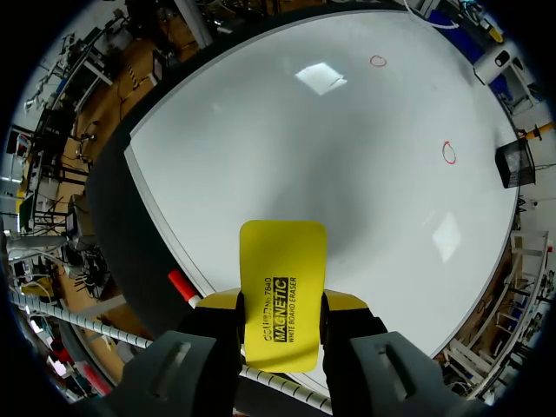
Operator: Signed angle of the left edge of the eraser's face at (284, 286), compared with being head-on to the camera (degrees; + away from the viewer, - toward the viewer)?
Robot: -2
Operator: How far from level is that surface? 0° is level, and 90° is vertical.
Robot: 7°
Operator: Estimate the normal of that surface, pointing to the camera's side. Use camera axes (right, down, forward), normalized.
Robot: (0.00, -0.17, -0.99)
